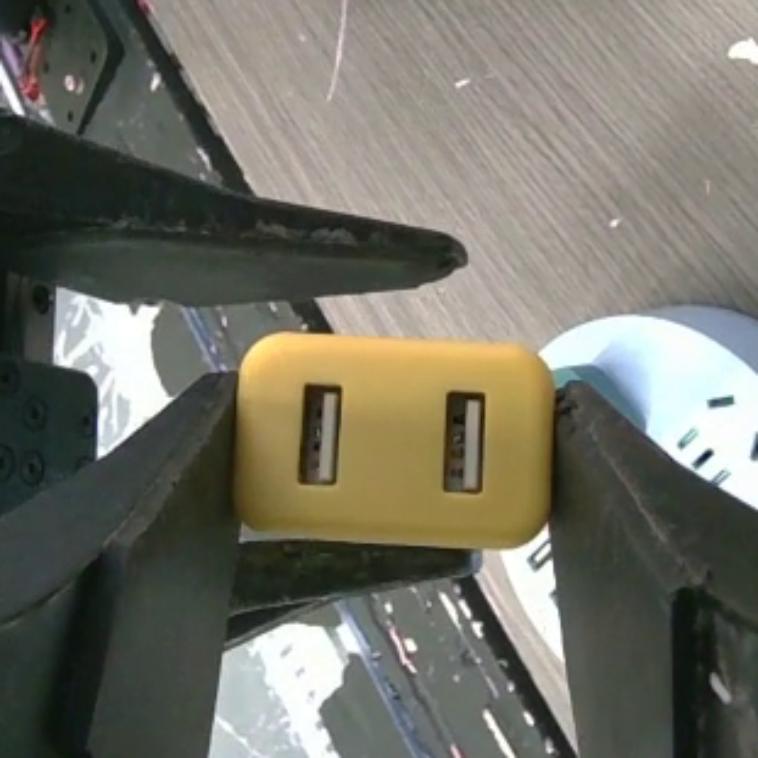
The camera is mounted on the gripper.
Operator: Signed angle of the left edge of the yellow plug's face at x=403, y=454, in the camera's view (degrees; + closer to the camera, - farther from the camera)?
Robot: -2
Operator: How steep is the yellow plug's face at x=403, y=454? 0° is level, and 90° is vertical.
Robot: 47 degrees.
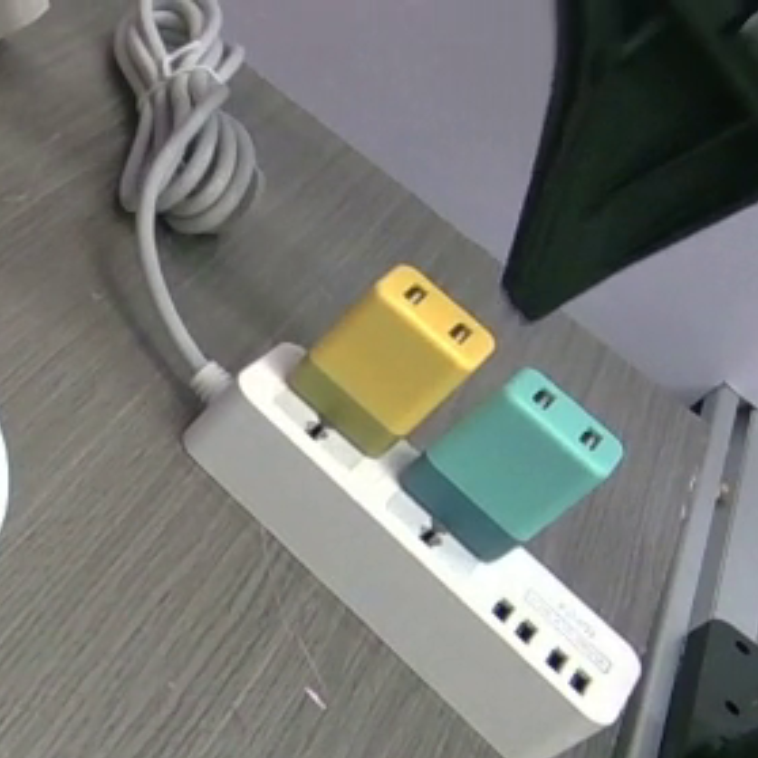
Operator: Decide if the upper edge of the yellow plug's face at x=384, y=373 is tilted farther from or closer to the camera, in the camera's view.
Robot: Closer.
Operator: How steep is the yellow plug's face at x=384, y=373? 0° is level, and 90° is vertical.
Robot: 87 degrees.
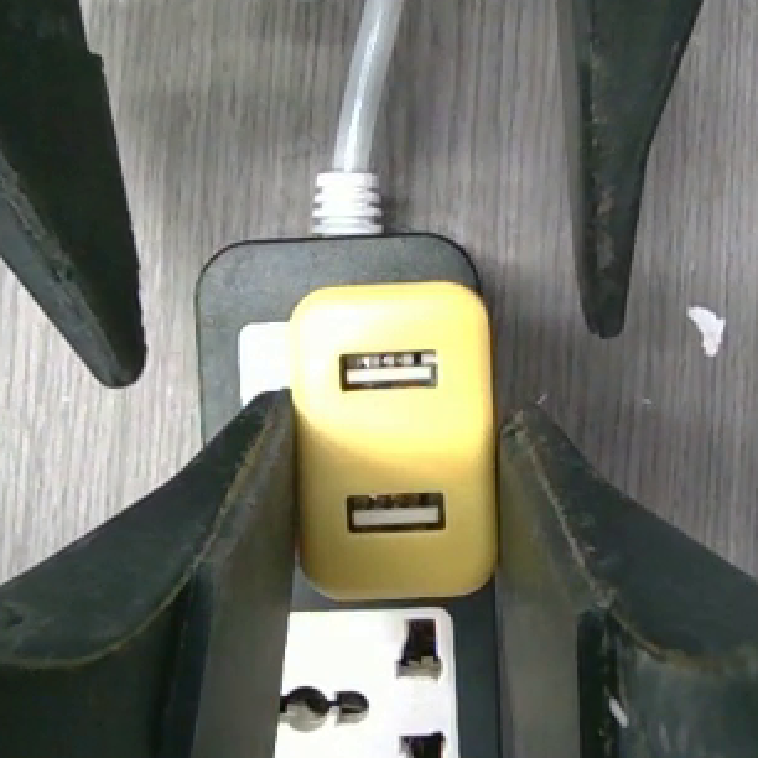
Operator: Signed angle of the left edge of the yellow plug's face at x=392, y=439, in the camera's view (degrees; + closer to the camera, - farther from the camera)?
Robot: -4
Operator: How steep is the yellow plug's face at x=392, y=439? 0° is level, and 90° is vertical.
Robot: 2 degrees.
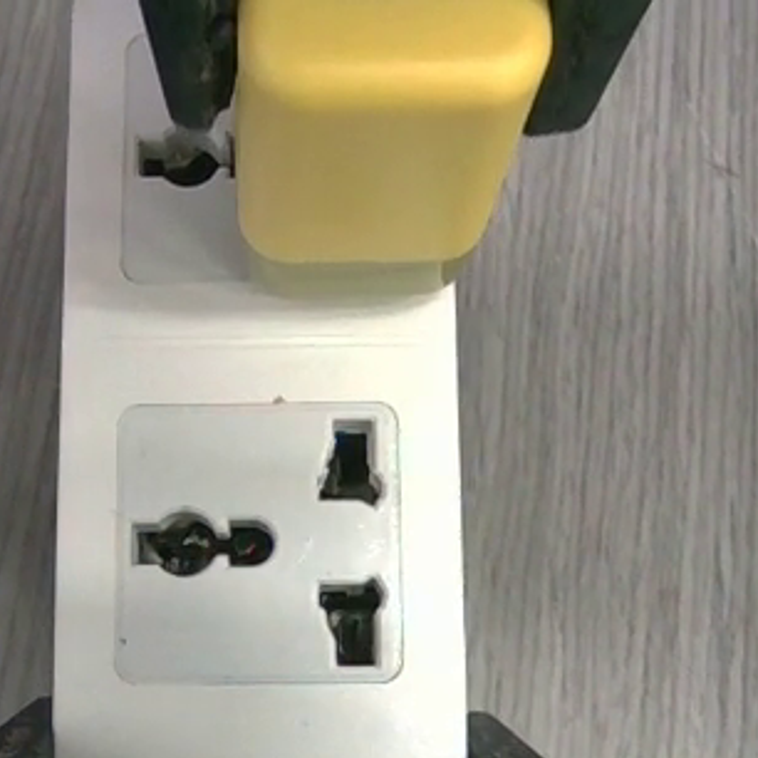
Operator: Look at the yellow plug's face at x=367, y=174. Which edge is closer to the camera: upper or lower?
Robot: Upper.
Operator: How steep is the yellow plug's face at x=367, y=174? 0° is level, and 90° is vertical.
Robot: 84 degrees.
